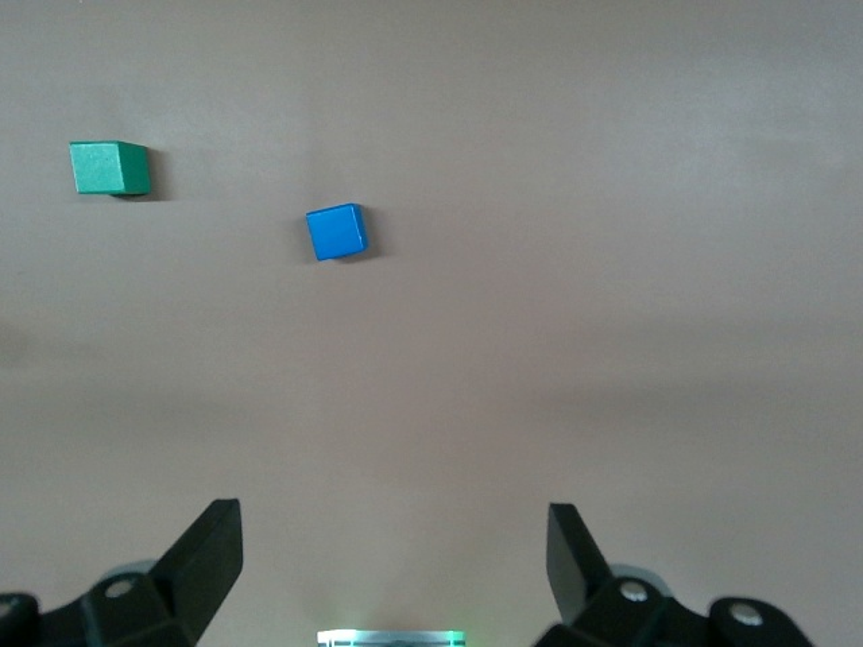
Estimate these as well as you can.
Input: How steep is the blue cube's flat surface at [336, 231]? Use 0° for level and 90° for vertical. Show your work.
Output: Normal (right, down, forward): (-0.01, 0.23, -0.97)
Up: (0.00, 0.21, -0.98)
Result: 1°
